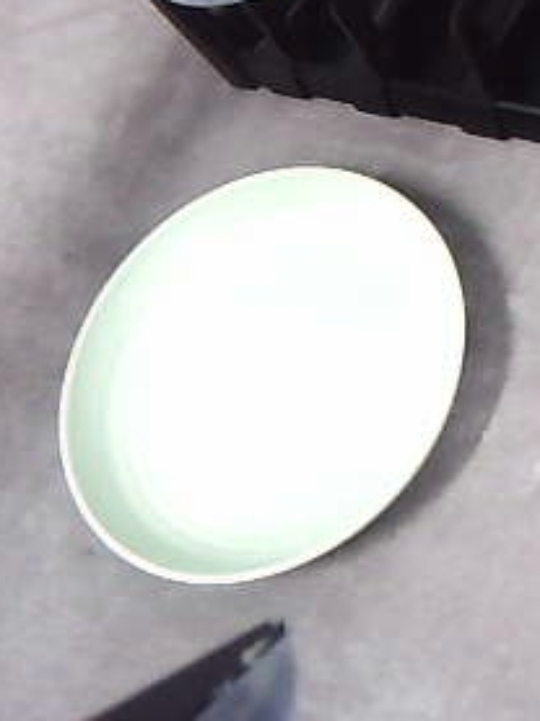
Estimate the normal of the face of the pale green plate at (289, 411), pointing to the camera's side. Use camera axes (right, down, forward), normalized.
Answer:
(-0.52, -0.38, -0.77)
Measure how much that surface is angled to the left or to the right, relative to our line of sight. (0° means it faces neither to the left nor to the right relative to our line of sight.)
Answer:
left by 33°
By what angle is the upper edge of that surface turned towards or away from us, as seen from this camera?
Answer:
away by 23°
